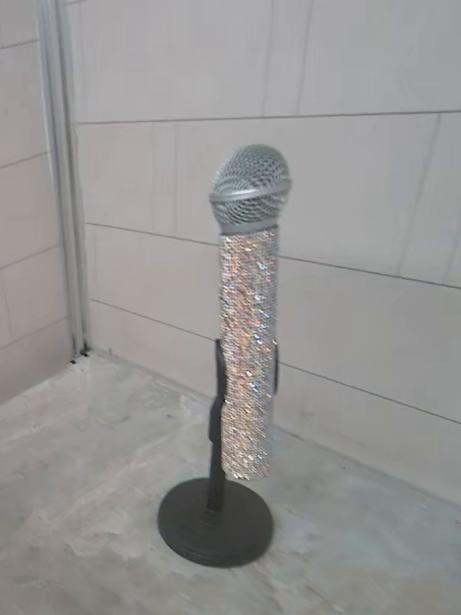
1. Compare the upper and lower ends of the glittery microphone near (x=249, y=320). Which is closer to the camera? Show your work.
Ends: upper (x=250, y=145); lower (x=248, y=479)
Axis, lower to upper (right, down, forward): [-0.05, -0.96, -0.28]
Result: upper
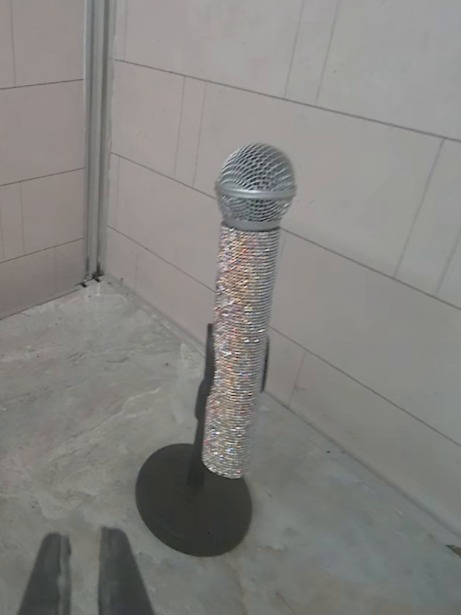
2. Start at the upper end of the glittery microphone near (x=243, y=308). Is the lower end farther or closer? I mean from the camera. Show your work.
Ends: lower (x=223, y=476); upper (x=262, y=144)
Axis, upper to lower (right, down, forward): [-0.11, 0.90, 0.42]
Result: farther
